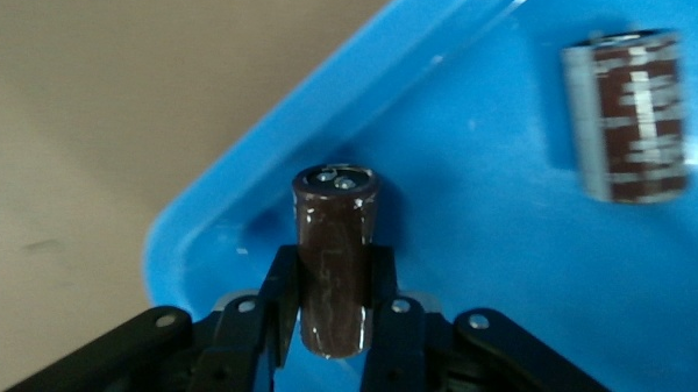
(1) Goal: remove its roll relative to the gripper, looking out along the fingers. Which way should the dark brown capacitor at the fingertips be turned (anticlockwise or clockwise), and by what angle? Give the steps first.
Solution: Ends: lower (335, 357); upper (337, 164)
Axis, upper to lower (right, down, forward): [-0.01, 0.93, 0.37]
Fingers: [0.03, -0.26, 0.97]
Result: turn it 2 deg anticlockwise
